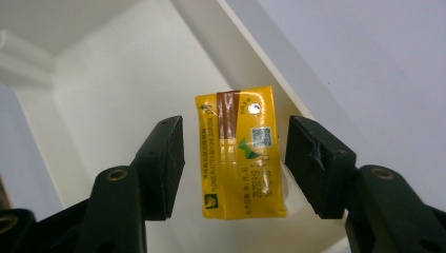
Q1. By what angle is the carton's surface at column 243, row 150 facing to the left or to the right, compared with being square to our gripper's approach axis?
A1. 7° left.

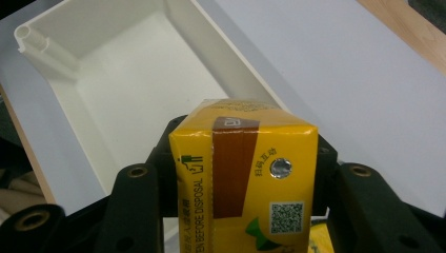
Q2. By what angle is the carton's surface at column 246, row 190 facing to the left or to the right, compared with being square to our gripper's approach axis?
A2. 1° left.

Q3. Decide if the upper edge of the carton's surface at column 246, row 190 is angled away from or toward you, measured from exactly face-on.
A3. Toward.

